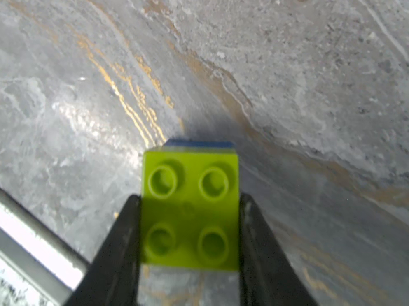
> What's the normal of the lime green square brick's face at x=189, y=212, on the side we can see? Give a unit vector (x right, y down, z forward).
[-0.06, 0.13, -0.99]
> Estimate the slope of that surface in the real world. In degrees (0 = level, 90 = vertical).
4 degrees
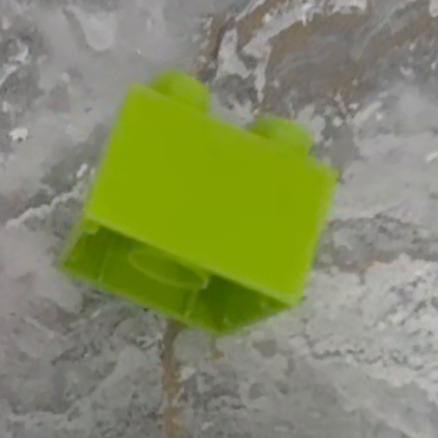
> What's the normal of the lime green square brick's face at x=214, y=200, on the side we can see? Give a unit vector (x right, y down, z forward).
[0.30, -0.26, -0.92]
